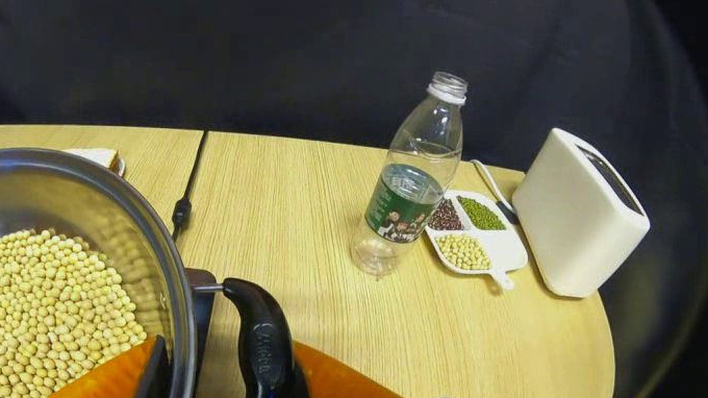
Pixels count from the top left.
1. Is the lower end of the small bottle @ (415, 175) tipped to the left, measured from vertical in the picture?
Yep.
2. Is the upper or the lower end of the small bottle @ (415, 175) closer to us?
Upper.
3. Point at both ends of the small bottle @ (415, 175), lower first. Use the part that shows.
(363, 270) and (452, 74)
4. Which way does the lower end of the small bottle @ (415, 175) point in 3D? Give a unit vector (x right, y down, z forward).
x=-0.31, y=0.81, z=0.49
